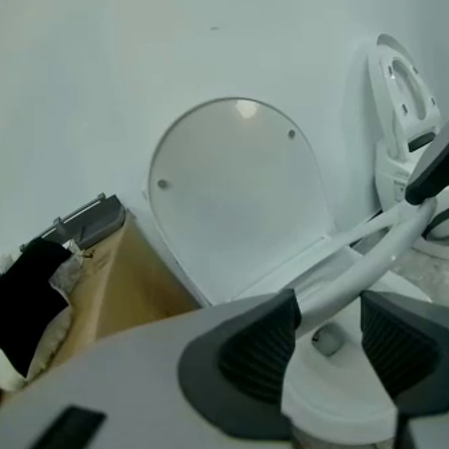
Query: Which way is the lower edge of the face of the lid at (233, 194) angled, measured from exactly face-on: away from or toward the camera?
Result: Away from the camera.
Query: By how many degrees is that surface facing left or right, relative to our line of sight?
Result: 14 degrees right.
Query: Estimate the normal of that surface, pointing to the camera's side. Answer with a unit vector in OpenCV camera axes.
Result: x=0.21, y=0.29, z=-0.93
